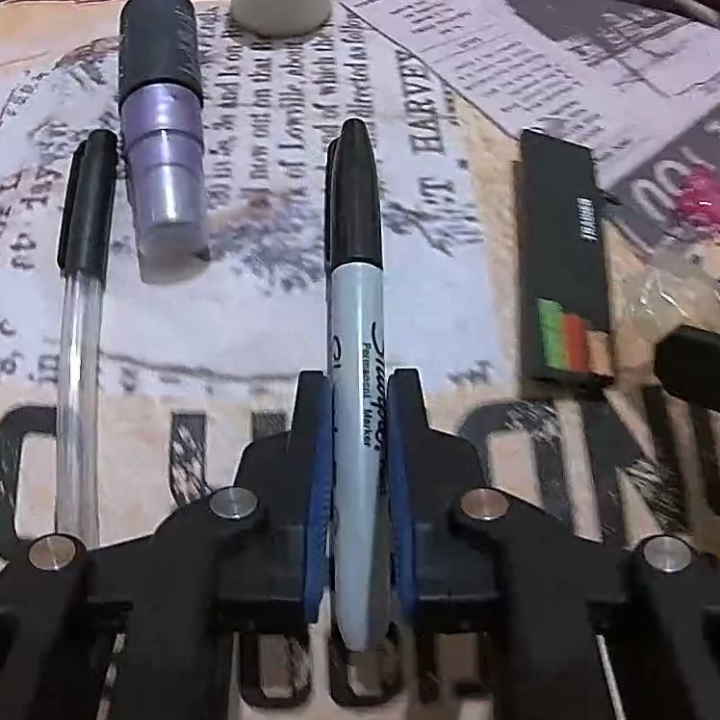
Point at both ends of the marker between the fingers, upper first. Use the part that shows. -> column 351, row 118 and column 362, row 651
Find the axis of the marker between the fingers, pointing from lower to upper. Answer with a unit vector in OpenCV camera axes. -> x=-0.02, y=-0.94, z=0.35
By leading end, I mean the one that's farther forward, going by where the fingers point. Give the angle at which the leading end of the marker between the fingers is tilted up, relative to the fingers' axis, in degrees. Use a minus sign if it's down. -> 43
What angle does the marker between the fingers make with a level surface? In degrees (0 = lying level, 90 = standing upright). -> 0°
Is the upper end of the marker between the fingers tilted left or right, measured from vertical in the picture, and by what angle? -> 1° left
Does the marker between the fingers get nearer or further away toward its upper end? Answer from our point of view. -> further away
